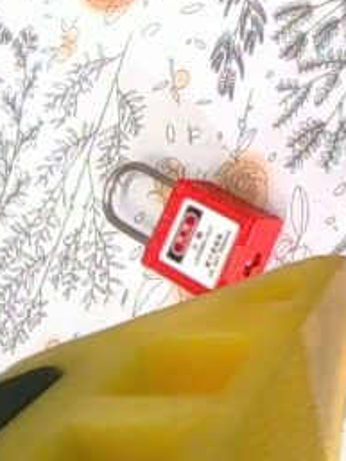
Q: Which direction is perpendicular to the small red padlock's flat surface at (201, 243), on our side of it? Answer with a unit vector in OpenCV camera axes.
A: x=-0.63, y=-0.04, z=-0.77
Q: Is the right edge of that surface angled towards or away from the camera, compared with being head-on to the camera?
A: Towards.
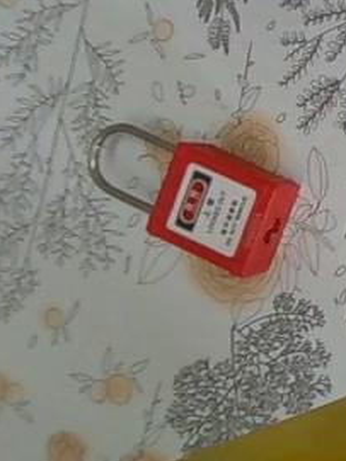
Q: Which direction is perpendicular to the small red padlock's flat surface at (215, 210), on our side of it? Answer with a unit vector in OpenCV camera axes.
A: x=-0.58, y=0.07, z=-0.81
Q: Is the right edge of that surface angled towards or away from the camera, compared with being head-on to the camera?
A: Towards.
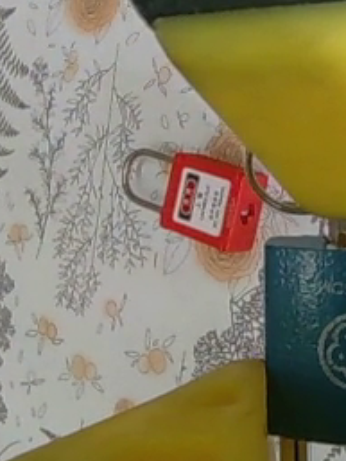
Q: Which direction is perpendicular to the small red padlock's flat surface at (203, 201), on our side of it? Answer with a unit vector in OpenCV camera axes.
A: x=-0.67, y=0.03, z=-0.75
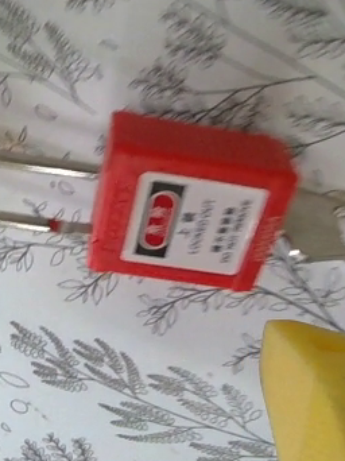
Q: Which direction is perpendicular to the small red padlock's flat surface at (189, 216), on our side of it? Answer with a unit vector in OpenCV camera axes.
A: x=0.08, y=0.55, z=-0.83
